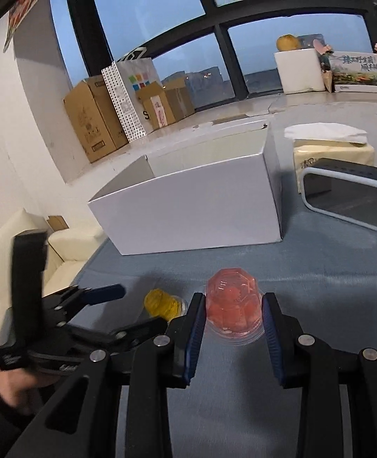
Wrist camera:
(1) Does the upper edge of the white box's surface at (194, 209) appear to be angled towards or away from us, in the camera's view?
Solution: Towards
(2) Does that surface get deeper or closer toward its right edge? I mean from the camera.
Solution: Closer
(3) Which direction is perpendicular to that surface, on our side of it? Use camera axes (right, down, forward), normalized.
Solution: (-0.32, 0.63, -0.71)
